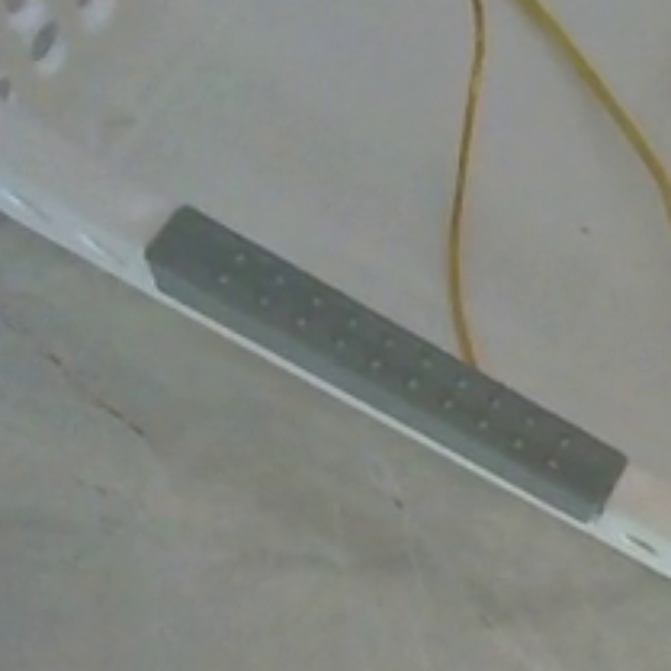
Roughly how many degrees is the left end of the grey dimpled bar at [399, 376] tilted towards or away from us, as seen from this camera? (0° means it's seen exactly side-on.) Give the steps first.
Ends: left [155, 235]; right [610, 497]
Axis, right to left (right, down, forward): [-0.84, -0.50, 0.20]
Result: 9° away from us.

